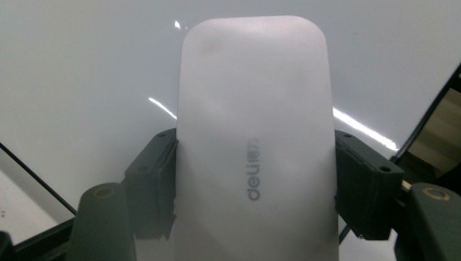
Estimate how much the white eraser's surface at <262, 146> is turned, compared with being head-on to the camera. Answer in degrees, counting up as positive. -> 7
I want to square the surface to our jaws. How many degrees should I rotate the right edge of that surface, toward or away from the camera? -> Turn it 4 deg away from the camera.
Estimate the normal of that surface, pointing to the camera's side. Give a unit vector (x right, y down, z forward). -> (-0.06, -0.19, -0.98)
